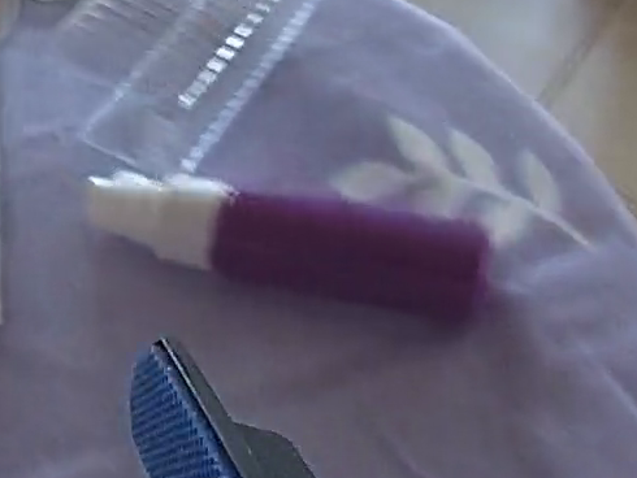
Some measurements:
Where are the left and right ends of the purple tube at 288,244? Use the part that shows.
87,200 and 486,287

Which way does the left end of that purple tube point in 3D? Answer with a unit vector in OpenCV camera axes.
x=-0.97, y=-0.21, z=0.09

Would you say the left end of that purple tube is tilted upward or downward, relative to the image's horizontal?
upward

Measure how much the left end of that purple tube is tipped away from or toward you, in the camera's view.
away from me by 8°

